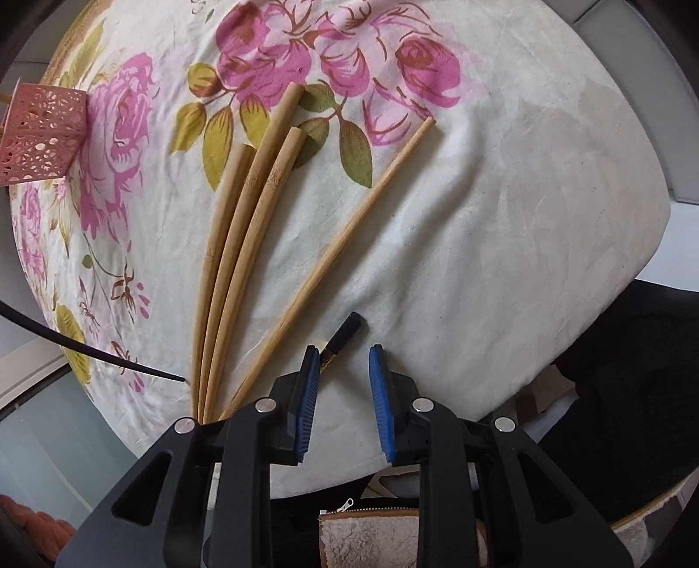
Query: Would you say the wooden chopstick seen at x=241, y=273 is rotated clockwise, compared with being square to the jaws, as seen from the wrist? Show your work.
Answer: Ends: lower x=206, y=423; upper x=299, y=129
Axis, upper to lower (right, down, forward): x=-0.42, y=0.86, z=0.28
Fingers: x=-0.02, y=-0.24, z=0.97
Result: yes
